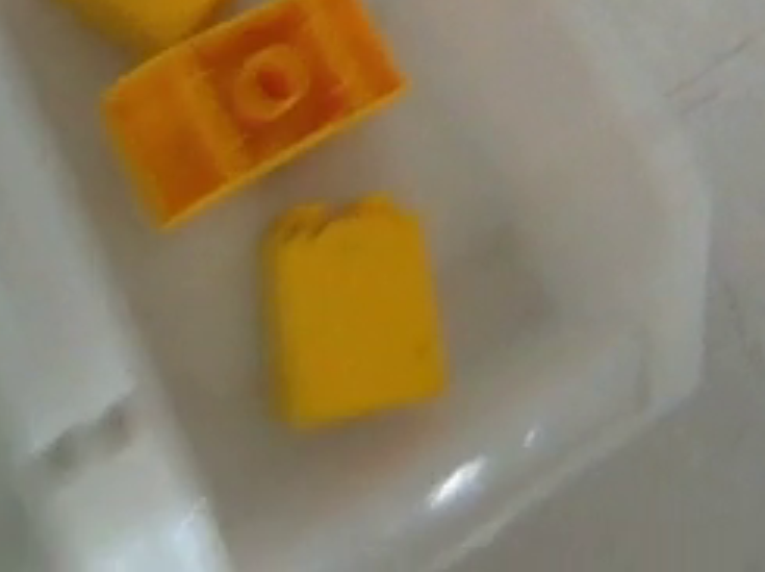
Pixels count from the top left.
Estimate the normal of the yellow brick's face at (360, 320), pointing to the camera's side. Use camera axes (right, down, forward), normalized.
x=0.23, y=-0.05, z=-0.97

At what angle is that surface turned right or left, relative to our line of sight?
Right by 13°

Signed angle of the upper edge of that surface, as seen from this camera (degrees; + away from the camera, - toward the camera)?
1

